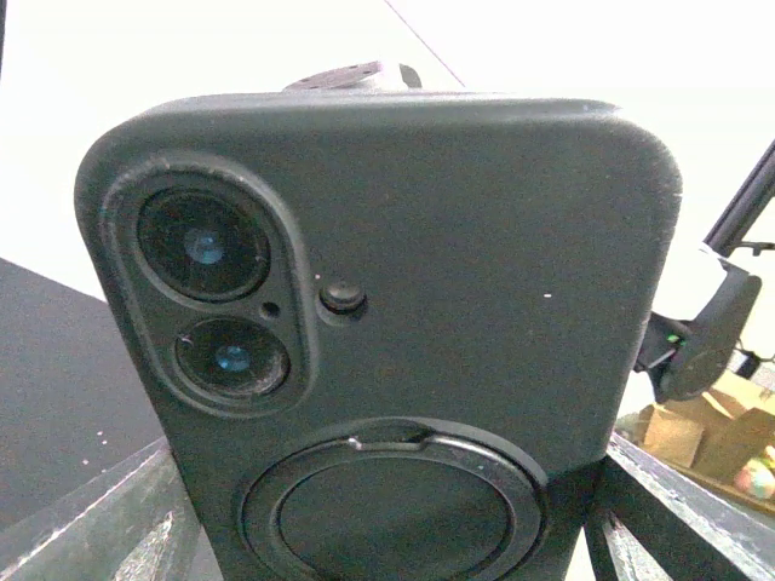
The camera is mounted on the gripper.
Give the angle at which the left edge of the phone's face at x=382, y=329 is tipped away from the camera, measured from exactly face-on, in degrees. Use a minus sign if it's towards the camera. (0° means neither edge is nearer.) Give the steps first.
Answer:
Normal (right, down, forward): x=0.04, y=0.46, z=-0.89
Result: -2
